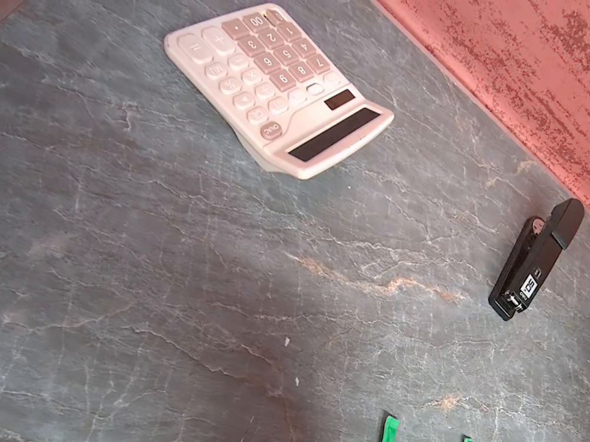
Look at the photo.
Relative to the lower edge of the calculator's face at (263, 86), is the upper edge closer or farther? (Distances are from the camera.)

farther

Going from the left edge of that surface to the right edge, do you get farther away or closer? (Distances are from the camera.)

farther away

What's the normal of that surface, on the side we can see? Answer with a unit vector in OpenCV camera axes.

x=0.23, y=-0.56, z=-0.80

